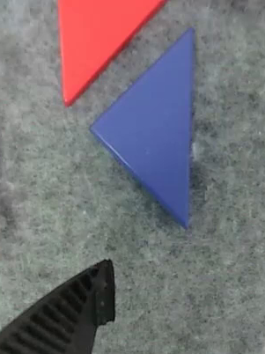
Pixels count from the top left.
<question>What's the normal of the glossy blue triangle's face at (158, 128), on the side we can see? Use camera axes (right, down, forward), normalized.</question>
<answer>(0.07, 0.02, -1.00)</answer>
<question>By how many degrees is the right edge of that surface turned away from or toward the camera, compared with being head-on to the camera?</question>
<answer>away from the camera by 8°</answer>
